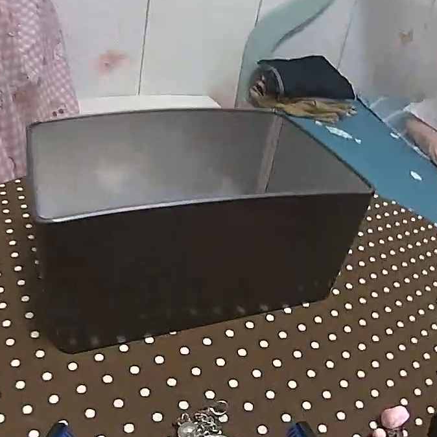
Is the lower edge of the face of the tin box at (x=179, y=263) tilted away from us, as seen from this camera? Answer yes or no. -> Yes.
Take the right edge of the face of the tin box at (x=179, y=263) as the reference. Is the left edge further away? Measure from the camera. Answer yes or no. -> No.
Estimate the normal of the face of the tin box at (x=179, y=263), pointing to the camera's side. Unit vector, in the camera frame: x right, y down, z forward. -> [0.39, 0.57, -0.72]
